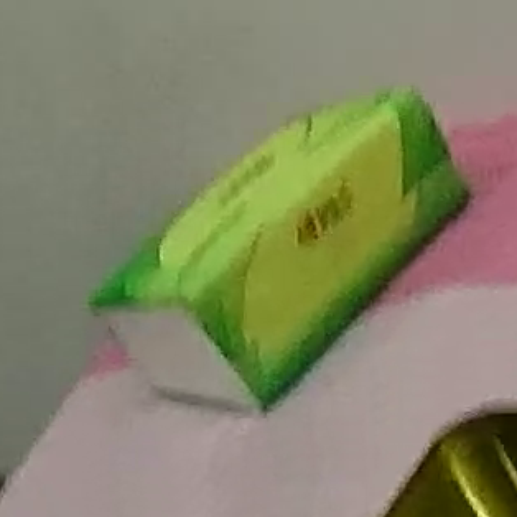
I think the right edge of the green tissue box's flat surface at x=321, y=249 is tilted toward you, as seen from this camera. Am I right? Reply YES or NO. NO
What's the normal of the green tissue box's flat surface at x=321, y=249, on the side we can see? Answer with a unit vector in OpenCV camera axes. x=0.50, y=-0.03, z=-0.87
